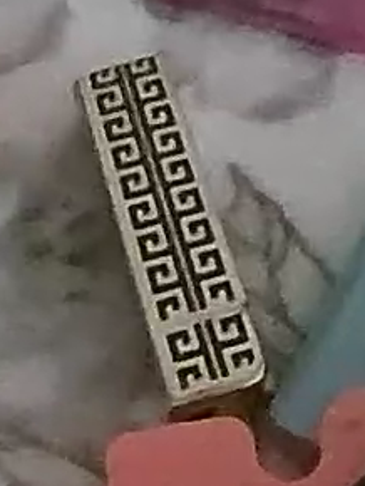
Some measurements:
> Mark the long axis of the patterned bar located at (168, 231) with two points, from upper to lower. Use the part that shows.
(115, 62) and (223, 399)
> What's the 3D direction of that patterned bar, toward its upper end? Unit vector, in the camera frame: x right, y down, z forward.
(-0.27, -0.83, 0.48)
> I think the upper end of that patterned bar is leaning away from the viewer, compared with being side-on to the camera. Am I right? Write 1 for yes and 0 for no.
1
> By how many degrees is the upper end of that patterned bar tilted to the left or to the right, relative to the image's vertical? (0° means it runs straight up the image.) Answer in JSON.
{"direction": "left", "degrees": 18}
